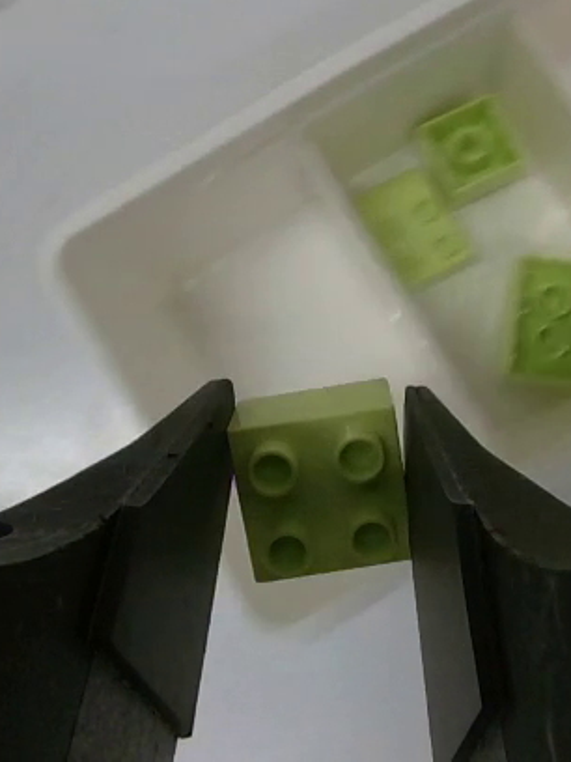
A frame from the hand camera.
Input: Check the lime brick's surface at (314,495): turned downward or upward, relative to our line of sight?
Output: down
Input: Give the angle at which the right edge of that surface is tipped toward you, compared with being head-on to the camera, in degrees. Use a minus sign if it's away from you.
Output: 1
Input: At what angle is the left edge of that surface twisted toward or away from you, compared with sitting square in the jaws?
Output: 2 degrees toward
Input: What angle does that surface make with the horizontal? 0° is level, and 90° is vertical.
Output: 17 degrees
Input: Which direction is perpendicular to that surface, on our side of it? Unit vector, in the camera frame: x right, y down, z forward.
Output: (-0.05, 0.24, -0.97)
